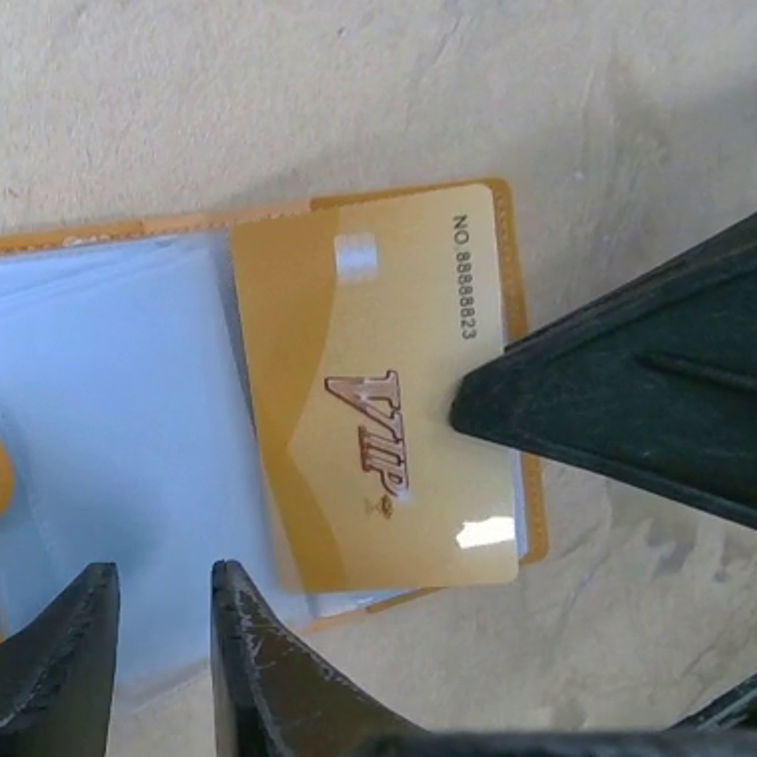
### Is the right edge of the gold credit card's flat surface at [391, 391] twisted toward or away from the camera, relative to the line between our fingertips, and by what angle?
11° toward

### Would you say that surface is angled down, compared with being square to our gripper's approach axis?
nope

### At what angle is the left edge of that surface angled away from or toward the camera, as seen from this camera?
2° toward

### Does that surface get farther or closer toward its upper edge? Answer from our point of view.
closer

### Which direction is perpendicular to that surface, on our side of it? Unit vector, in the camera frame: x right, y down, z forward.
[0.03, 0.13, -0.99]

